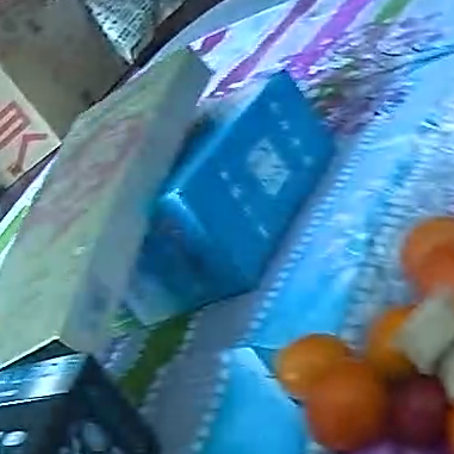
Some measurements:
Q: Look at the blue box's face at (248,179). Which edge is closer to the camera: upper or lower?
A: The lower edge.
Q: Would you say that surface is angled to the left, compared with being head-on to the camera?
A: No.
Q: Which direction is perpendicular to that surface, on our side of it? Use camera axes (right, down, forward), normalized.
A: [0.71, -0.29, -0.64]
